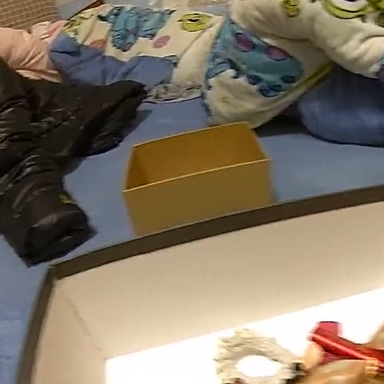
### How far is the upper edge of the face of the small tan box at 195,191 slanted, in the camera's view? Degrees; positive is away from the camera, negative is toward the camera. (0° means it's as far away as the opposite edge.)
-24

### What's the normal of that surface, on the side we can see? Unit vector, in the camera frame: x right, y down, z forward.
[0.08, 0.41, -0.91]

